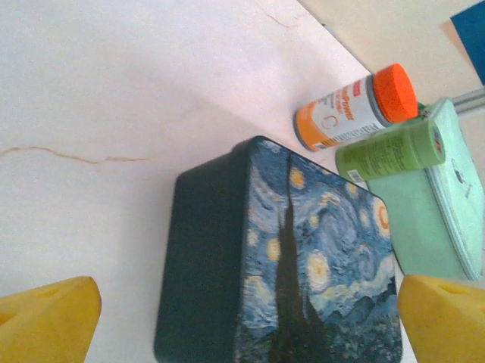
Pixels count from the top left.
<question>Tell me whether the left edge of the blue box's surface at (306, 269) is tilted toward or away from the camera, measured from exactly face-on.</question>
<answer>Toward the camera.</answer>
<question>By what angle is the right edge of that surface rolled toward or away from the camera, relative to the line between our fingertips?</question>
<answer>Away from the camera by 42°.</answer>
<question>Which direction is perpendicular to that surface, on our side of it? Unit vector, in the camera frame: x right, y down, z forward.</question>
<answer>x=0.65, y=-0.22, z=-0.72</answer>
